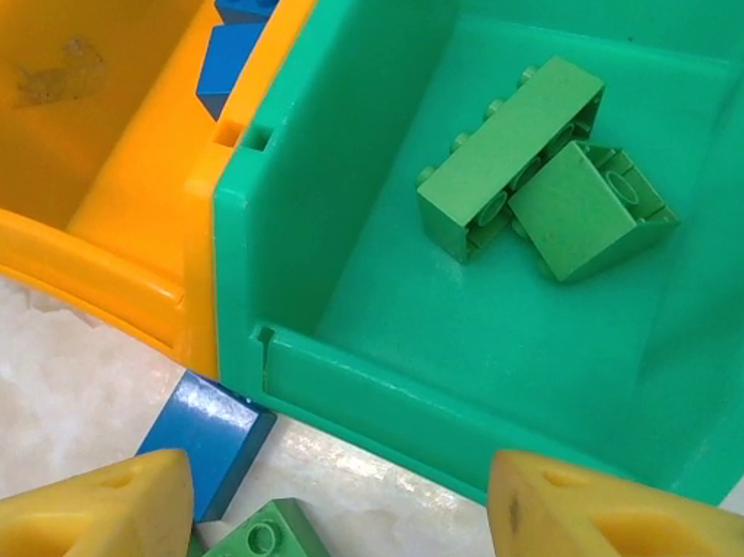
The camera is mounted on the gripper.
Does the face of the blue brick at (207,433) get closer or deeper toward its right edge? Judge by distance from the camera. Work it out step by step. Normal (right, down, forward): x=-0.20, y=-0.32, z=-0.93
Result: Closer.
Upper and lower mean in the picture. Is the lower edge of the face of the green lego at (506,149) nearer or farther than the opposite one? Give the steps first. Normal (right, down, forward): x=-0.16, y=-0.32, z=-0.93
Result: Nearer.
